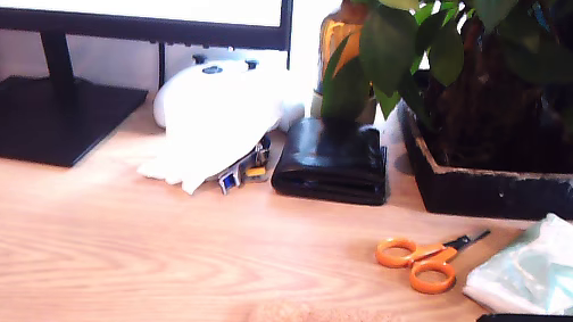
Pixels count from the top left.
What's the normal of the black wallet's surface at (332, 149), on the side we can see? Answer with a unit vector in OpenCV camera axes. x=0.08, y=-0.86, z=-0.50
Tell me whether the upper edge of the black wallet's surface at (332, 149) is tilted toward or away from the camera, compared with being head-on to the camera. away
